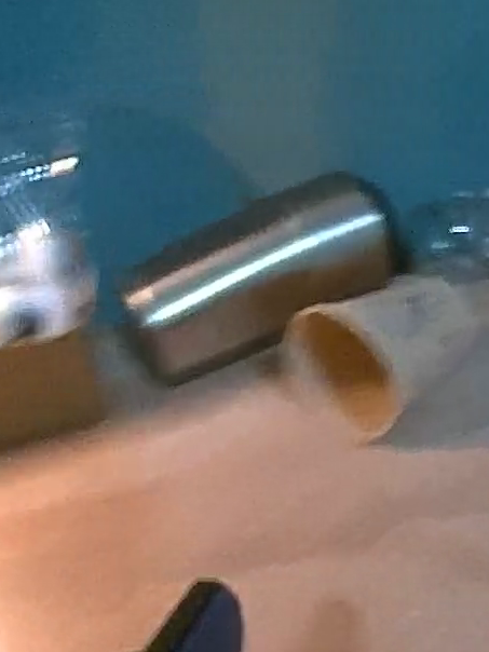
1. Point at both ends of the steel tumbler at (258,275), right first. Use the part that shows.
(389,209) and (132,347)
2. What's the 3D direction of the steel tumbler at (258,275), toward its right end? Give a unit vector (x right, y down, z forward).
[0.86, -0.48, 0.17]
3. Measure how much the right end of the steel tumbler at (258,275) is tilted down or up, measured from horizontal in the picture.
28 deg up.
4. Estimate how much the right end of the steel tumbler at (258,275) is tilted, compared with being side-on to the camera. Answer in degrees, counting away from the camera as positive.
13
